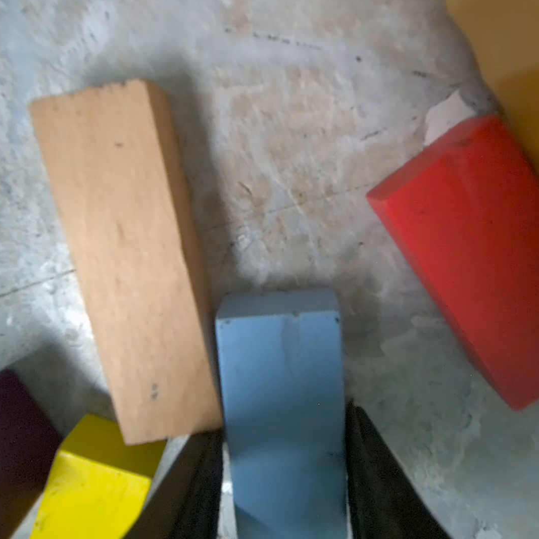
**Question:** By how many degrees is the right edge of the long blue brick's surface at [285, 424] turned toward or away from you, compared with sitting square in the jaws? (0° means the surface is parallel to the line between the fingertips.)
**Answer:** Away from me by 1°.

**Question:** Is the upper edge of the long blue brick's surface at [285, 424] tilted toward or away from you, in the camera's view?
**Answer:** Toward me.

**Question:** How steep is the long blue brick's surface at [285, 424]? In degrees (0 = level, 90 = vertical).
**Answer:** 1°.

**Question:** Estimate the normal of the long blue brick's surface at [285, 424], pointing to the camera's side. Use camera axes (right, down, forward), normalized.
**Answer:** x=-0.01, y=0.28, z=-0.96

